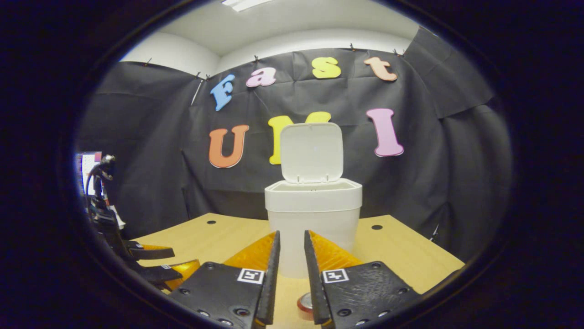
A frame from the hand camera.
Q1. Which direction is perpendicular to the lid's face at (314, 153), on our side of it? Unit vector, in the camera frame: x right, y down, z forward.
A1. x=-0.22, y=0.04, z=-0.97

